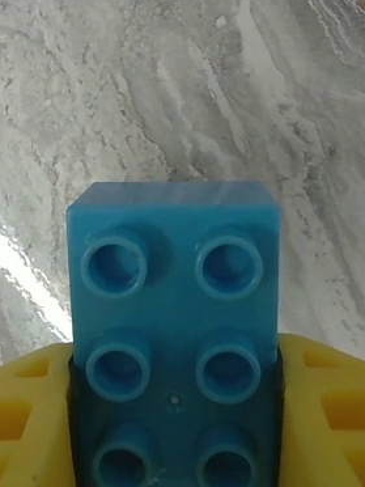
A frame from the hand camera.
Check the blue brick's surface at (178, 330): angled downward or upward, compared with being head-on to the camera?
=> downward
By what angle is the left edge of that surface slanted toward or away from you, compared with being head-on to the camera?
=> 1° away from me
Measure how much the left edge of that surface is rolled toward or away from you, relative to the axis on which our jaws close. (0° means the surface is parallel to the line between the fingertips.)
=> 1° away from me
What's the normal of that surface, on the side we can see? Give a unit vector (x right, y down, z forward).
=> (0.00, 0.23, -0.97)
